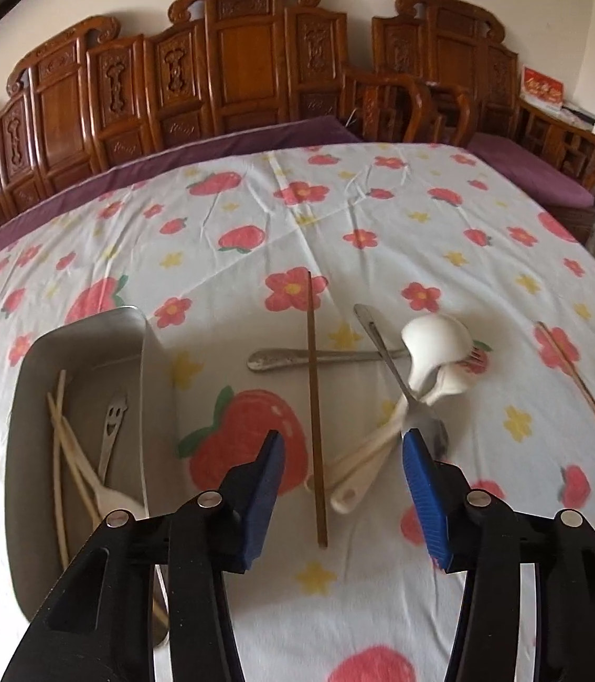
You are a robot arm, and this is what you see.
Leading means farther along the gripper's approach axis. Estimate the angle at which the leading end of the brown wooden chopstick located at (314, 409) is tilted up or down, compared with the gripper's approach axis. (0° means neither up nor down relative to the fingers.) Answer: up by 40°
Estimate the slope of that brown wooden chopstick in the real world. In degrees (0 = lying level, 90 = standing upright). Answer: 0°
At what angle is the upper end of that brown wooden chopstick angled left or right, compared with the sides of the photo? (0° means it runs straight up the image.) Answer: left by 3°
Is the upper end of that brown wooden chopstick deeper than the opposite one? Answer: yes
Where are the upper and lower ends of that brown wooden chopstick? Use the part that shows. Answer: (309, 270) and (323, 547)
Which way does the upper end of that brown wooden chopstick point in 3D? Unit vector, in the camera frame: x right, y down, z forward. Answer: x=0.00, y=-0.80, z=0.61
